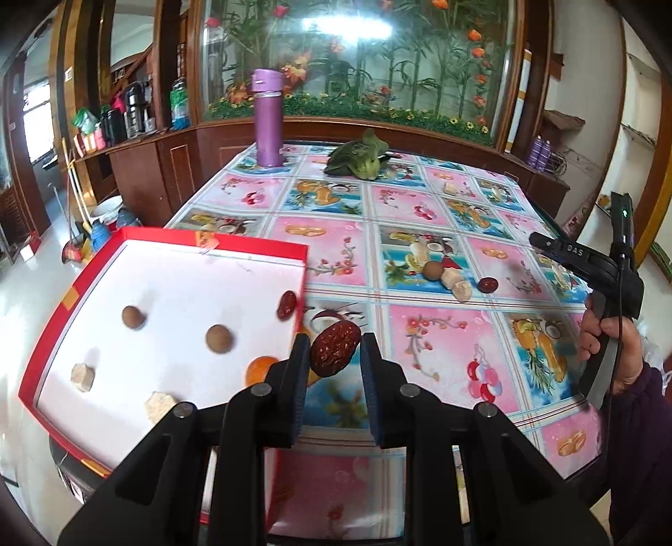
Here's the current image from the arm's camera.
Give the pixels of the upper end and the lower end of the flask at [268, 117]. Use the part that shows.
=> [268, 67] and [270, 168]
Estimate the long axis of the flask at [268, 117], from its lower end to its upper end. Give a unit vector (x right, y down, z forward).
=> x=0.07, y=-0.73, z=-0.68
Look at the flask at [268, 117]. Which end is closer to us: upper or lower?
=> upper
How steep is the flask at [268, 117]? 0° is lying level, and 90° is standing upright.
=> 89 deg
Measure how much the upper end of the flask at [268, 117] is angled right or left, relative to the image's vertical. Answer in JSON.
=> {"direction": "left", "degrees": 1}
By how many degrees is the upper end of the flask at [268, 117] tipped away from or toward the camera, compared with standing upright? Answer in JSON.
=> {"direction": "toward", "degrees": 1}
